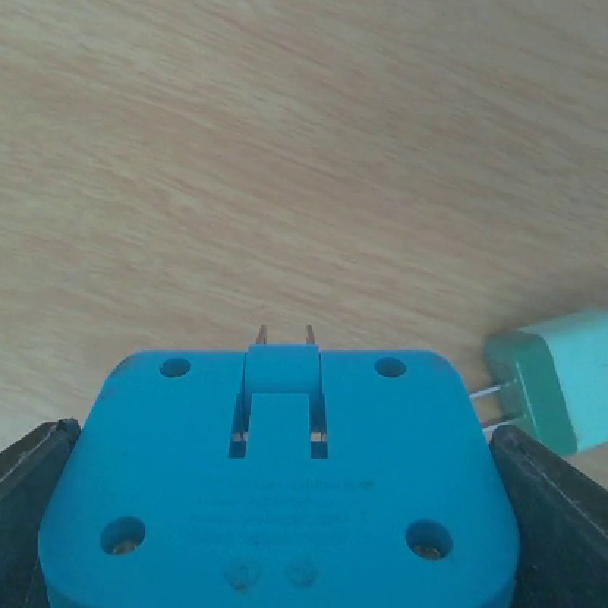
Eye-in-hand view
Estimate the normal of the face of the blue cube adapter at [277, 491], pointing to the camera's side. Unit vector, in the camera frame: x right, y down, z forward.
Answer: (0.01, -0.86, -0.52)
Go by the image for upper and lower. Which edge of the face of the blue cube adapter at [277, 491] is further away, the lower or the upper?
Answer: upper
